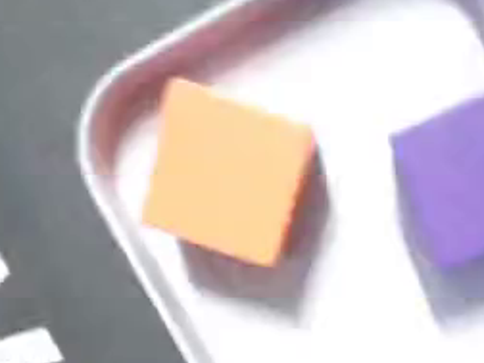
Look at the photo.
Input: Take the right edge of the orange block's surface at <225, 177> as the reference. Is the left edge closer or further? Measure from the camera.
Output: further
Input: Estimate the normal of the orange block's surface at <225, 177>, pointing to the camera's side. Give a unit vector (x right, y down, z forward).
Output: x=-0.13, y=-0.03, z=-0.99
